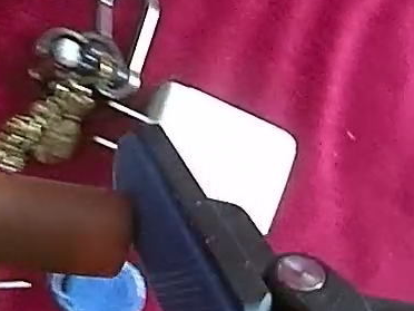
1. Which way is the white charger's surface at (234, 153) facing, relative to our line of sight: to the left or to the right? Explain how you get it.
Normal (right, down, forward): [0.36, -0.10, -0.93]
Result: right
